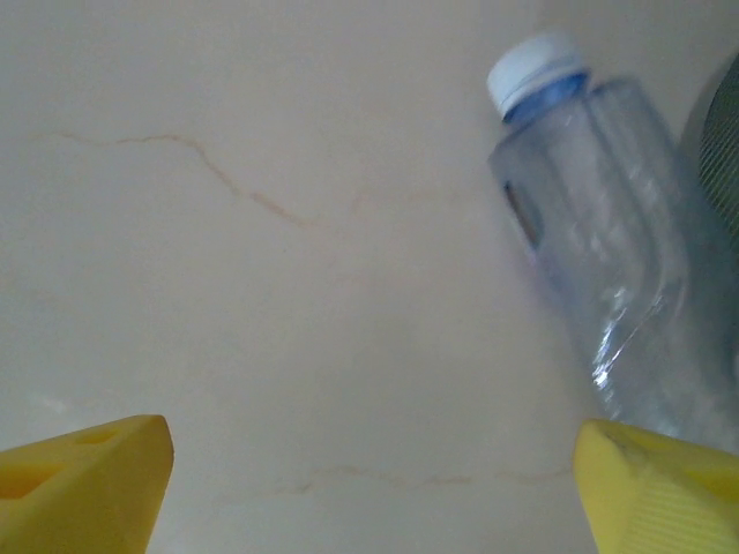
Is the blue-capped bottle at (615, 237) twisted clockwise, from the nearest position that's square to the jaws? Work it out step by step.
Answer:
Ends: upper (531, 38); lower (707, 456)
Axis, lower to upper (right, down, forward): x=-0.32, y=-0.94, z=0.12
Fingers: x=0.01, y=-0.45, z=0.89
Result: no
